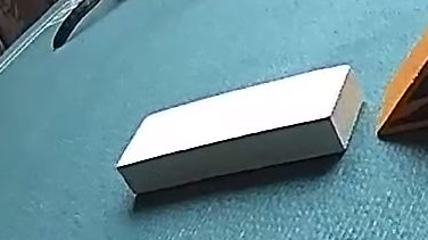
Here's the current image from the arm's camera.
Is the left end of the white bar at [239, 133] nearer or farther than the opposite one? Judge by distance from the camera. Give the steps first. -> Ends: left [117, 169]; right [364, 103]
Axis, right to left (right, down, forward): [-0.83, 0.21, 0.51]
Result: Farther.
